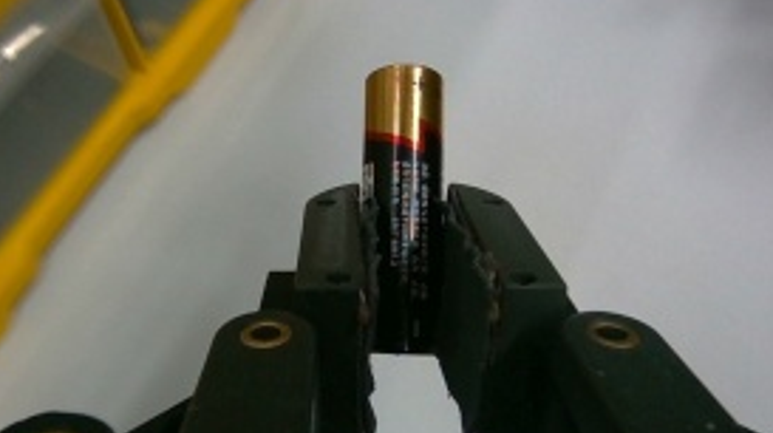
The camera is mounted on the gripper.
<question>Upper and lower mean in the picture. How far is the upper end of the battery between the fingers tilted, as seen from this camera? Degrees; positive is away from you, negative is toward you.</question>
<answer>3</answer>
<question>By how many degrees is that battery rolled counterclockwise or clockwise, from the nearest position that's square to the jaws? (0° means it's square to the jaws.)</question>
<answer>counterclockwise by 1°</answer>
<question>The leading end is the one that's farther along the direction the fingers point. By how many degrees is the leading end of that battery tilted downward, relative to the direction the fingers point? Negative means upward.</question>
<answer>-71</answer>
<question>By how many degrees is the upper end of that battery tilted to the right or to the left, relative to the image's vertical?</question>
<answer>to the left by 1°</answer>
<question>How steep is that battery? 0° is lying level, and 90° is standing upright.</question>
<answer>22°</answer>
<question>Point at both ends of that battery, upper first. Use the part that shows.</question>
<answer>(402, 66) and (407, 352)</answer>
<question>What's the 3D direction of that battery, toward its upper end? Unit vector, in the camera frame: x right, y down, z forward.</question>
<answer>[-0.01, -1.00, 0.04]</answer>
